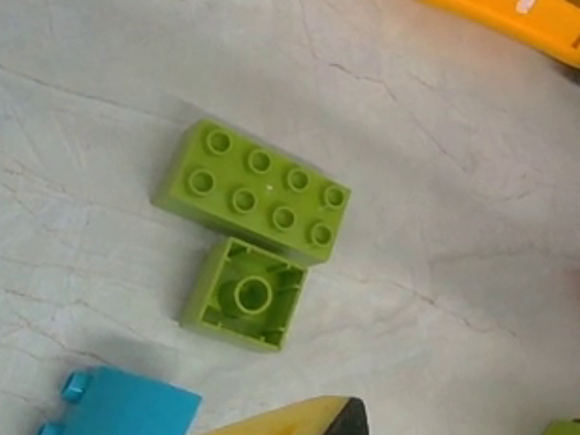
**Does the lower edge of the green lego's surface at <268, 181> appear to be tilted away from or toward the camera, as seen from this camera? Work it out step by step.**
Normal (right, down, forward): x=0.43, y=-0.13, z=-0.90
Result: toward the camera

